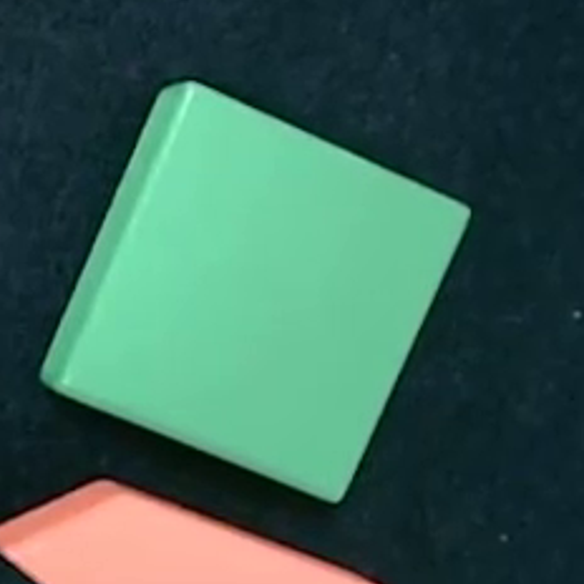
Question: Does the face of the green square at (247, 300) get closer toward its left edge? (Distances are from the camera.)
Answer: yes

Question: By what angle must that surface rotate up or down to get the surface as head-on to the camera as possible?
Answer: turn it 6 deg up

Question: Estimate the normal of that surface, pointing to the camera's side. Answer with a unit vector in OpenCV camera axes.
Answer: [0.46, 0.09, -0.89]

